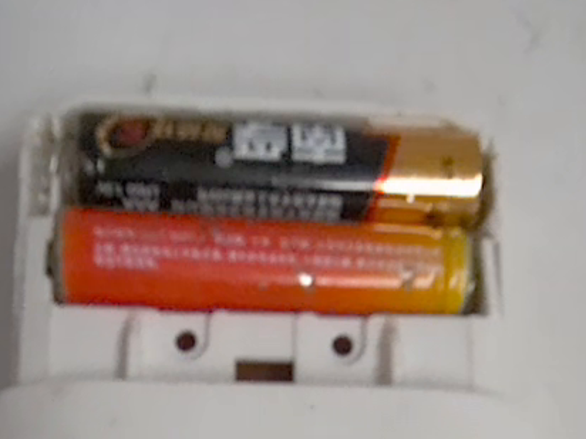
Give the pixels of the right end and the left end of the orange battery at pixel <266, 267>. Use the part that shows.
<474, 280> and <58, 255>
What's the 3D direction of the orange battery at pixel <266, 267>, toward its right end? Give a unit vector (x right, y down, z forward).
x=1.00, y=0.06, z=0.01
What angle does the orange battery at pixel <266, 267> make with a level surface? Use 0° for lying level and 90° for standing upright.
8 deg.
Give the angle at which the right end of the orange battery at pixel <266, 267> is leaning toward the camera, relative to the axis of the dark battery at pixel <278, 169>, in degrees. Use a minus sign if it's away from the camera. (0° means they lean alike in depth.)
-2
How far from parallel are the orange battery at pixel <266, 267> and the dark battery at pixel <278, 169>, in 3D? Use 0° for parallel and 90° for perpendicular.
2 deg.
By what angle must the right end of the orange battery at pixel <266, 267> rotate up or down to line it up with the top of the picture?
Turn it up by 3 deg.
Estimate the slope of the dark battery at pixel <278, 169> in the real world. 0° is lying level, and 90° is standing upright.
7 deg.
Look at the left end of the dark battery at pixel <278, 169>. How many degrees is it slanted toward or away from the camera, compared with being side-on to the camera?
Away by 2 deg.
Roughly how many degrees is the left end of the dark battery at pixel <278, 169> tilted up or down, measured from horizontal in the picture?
Up by 2 deg.
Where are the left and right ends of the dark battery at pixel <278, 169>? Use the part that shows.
<69, 161> and <488, 177>
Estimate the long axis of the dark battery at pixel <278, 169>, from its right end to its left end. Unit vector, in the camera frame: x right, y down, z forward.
x=-1.00, y=-0.04, z=0.02
